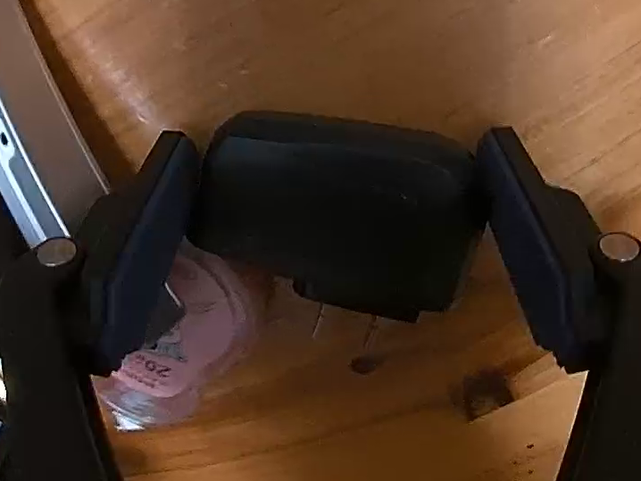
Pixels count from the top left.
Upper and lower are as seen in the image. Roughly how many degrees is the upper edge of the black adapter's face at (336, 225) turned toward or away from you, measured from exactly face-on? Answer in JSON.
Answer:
{"direction": "toward", "degrees": 18}
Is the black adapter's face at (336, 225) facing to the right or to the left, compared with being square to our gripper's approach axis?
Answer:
left
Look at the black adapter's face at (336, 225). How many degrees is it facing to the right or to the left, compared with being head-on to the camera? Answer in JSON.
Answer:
{"direction": "left", "degrees": 10}
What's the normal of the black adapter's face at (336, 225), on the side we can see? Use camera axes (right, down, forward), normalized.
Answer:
(-0.20, 0.33, -0.92)
